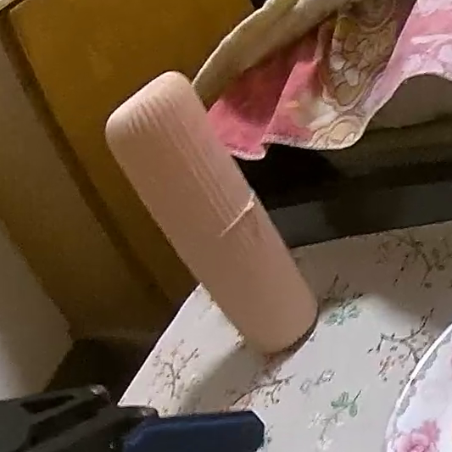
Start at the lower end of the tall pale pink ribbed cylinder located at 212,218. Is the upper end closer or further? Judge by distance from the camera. Closer
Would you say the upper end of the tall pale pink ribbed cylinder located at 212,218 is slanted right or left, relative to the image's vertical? Left
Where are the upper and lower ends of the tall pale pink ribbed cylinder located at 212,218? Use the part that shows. 135,93 and 299,339
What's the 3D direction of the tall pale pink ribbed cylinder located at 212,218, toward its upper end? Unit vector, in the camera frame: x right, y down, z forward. (-0.57, -0.75, -0.34)
